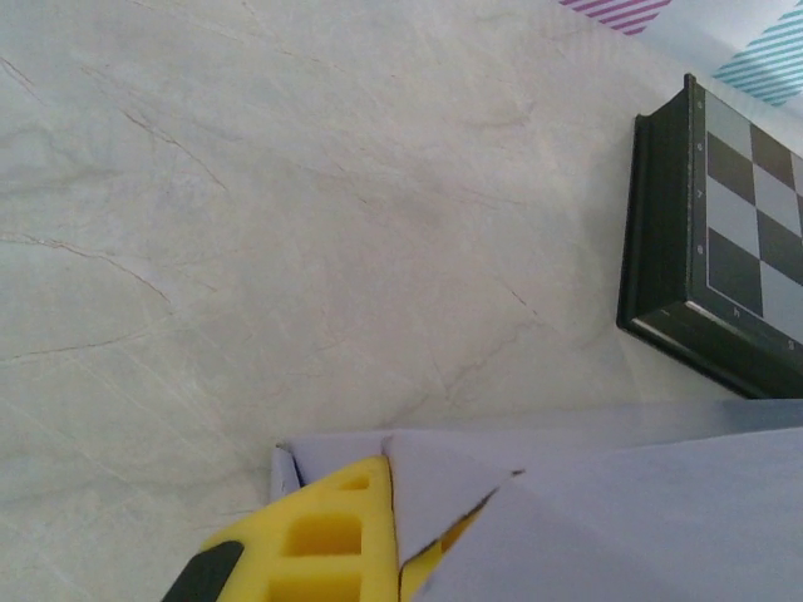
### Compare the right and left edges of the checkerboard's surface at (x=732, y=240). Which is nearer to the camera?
left

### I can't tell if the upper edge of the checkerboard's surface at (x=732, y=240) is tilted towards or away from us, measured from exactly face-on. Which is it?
away

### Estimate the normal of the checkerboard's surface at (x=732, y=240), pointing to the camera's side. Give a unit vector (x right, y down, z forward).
[0.40, -0.35, -0.85]

